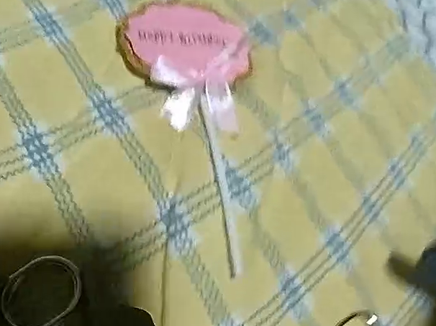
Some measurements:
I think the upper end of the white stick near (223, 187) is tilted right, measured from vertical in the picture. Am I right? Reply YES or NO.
NO
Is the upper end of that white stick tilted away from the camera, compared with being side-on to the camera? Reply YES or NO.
YES
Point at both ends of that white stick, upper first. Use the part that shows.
(203, 99) and (238, 276)
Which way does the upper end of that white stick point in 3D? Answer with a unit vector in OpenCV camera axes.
x=-0.21, y=-0.93, z=0.30
